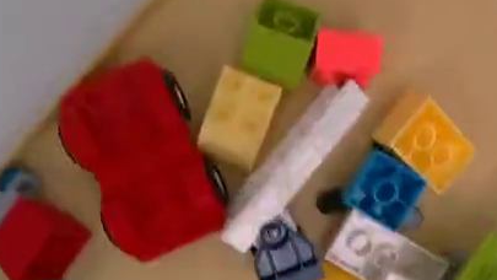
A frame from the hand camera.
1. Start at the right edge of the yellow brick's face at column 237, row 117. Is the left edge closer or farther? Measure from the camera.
Farther.
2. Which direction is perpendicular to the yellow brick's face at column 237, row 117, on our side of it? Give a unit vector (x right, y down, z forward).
[-0.14, 0.02, -0.99]
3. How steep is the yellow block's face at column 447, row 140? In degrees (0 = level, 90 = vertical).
17 degrees.
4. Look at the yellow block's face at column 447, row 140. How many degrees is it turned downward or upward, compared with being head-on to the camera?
16 degrees downward.
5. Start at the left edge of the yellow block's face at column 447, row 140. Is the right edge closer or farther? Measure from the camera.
Farther.
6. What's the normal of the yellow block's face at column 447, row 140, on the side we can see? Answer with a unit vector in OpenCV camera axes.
[0.20, 0.22, -0.95]
